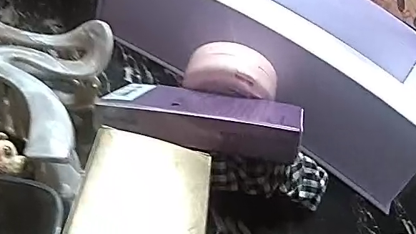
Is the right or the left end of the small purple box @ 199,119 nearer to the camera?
The right end.

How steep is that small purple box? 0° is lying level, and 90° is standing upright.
19 degrees.

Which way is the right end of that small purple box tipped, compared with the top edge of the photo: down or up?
Down.

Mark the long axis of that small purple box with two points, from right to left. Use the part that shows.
300,140 and 96,102

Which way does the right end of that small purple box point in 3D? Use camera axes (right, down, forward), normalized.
[0.96, 0.17, -0.23]

